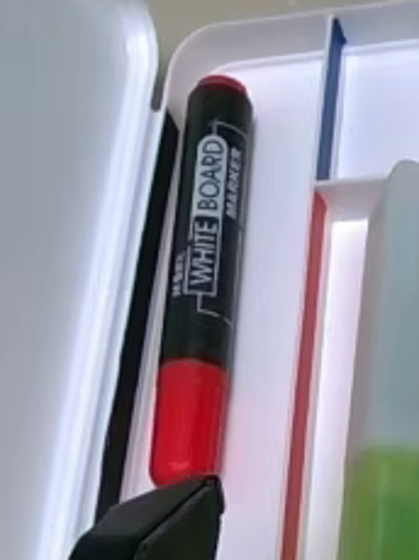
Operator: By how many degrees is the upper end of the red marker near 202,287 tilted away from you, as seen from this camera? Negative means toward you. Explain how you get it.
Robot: Ends: upper 223,76; lower 183,485
Axis, lower to upper (right, down, forward): x=0.10, y=-0.85, z=0.52
Result: 32
